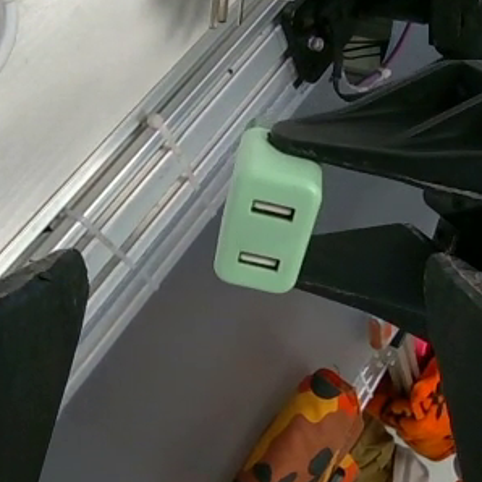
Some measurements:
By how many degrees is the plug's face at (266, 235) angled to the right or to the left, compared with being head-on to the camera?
0 deg.
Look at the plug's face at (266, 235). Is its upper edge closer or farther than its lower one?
Closer.
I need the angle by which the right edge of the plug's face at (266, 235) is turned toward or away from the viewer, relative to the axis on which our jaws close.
Away by 2 deg.
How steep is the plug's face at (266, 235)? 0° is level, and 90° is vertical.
52 deg.
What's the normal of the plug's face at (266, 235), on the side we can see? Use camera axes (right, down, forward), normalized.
[-0.03, 0.49, -0.87]
